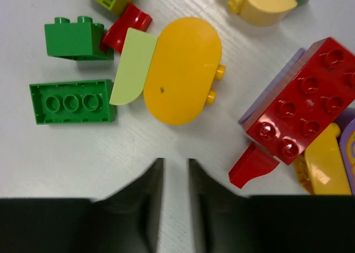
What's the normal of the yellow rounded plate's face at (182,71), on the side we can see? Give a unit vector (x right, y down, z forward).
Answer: x=-0.17, y=0.19, z=-0.97
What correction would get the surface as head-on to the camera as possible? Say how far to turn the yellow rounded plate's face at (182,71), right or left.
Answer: turn it 9° right
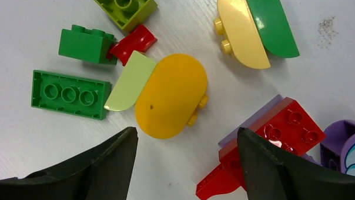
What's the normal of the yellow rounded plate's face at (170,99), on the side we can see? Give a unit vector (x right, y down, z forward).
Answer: x=-0.17, y=0.11, z=-0.98
